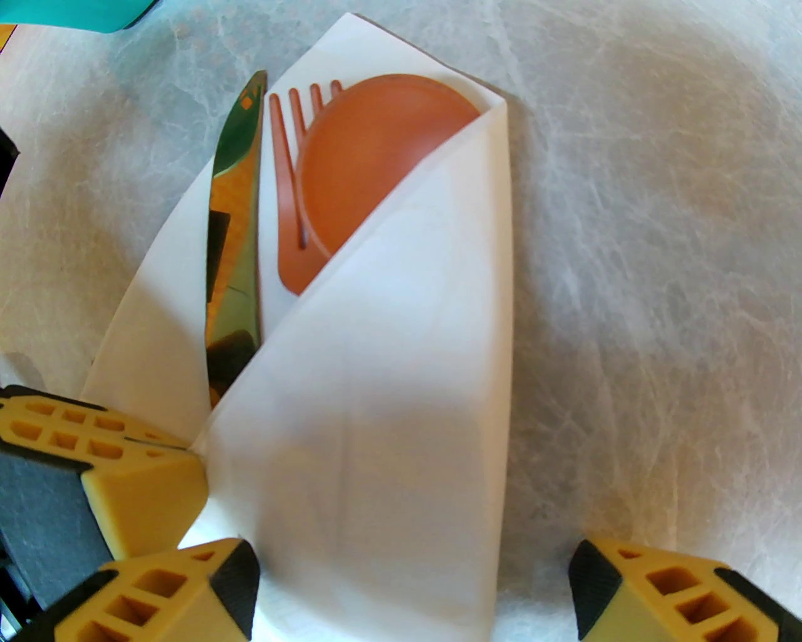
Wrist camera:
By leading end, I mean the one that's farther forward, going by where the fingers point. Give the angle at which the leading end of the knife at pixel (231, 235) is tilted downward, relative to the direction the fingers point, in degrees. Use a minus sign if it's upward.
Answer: -65
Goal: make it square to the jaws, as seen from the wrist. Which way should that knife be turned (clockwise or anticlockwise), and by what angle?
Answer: 0°
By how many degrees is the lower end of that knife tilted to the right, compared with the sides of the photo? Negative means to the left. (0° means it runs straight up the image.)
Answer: -3
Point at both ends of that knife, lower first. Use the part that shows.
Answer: (232, 405) and (252, 69)
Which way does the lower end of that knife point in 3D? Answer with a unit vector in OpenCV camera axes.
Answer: (0.01, 1.00, -0.01)
